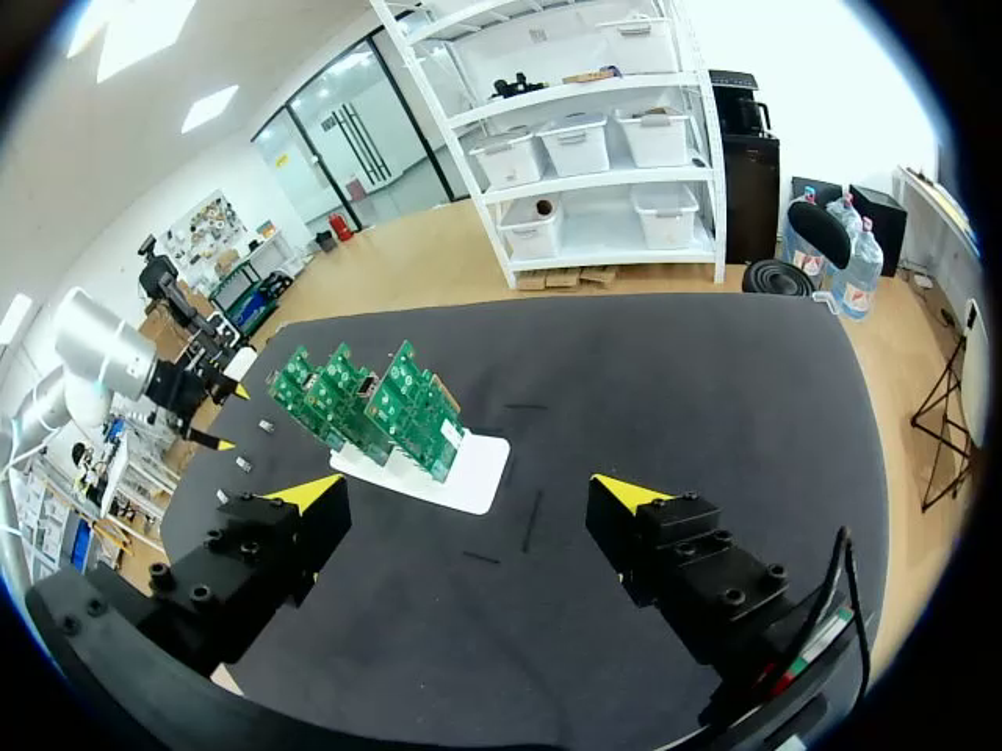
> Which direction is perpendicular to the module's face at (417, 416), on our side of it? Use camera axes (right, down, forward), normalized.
[0.90, 0.06, -0.43]
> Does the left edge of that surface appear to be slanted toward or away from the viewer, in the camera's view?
Toward.
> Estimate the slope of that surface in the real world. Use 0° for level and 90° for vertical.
89 deg.
